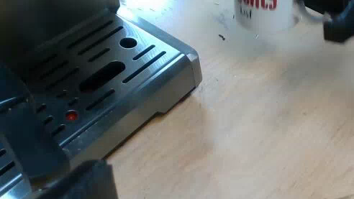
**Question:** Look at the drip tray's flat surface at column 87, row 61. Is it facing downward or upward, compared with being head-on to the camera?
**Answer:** Up

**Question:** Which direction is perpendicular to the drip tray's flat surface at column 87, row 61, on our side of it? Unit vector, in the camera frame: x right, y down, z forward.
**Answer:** [0.07, -0.68, -0.73]

